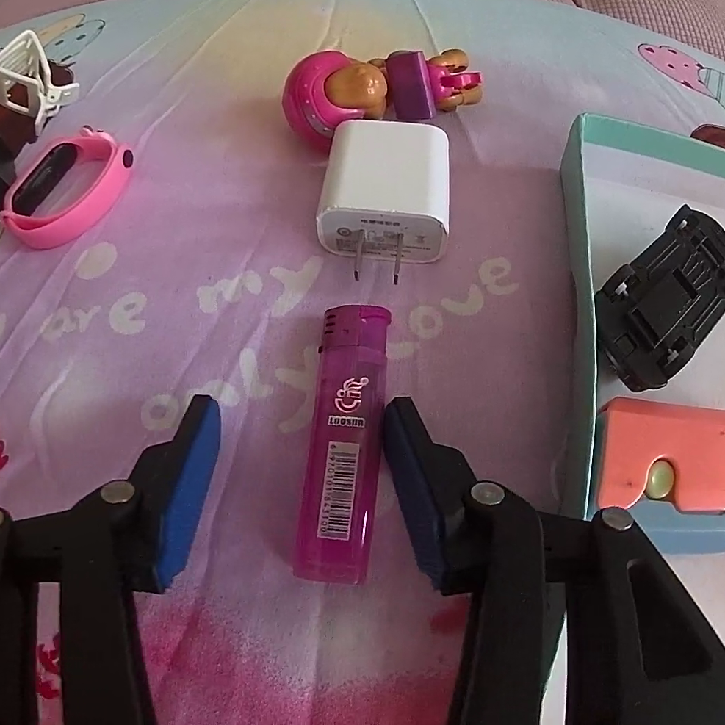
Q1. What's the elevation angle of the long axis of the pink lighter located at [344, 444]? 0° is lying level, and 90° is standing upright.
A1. 1 degree

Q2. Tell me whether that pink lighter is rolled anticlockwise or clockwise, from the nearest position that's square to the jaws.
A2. Clockwise

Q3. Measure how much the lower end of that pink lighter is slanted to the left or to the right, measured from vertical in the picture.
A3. 7 degrees to the left

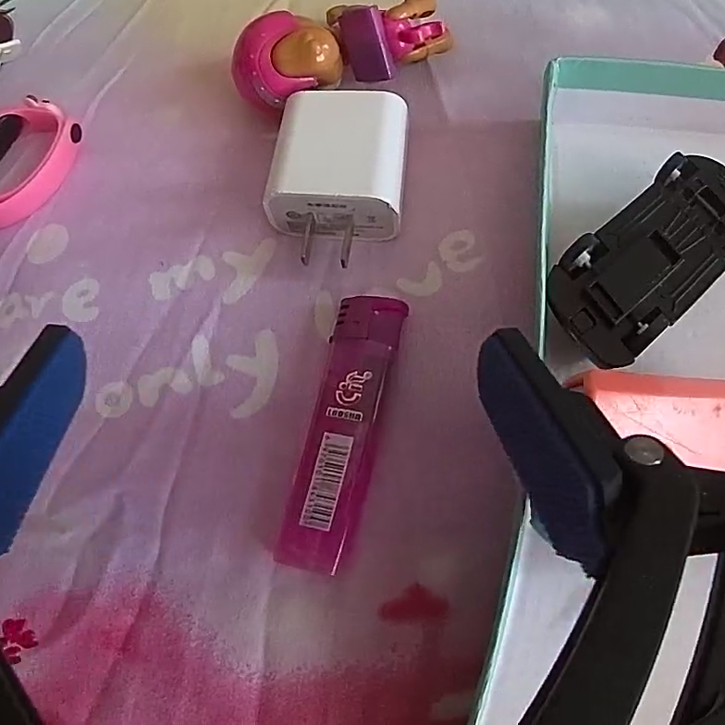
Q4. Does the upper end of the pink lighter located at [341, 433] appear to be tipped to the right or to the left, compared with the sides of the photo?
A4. To the right

